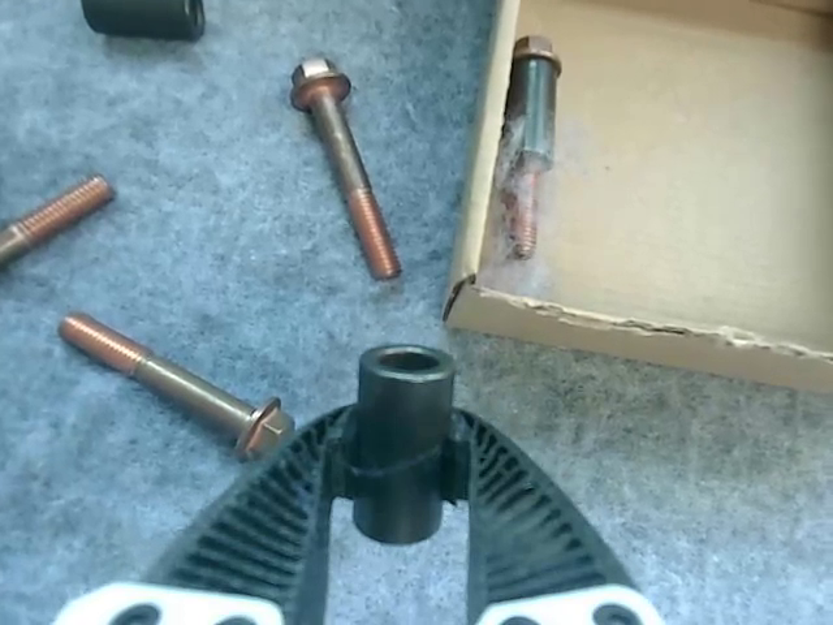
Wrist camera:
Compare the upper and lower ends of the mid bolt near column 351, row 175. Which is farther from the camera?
Upper.

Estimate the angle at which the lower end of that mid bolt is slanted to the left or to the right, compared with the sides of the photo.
Right by 20 degrees.

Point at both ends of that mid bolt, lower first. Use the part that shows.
column 389, row 279 and column 308, row 59

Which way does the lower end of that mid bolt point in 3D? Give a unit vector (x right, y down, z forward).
x=0.35, y=0.93, z=-0.12

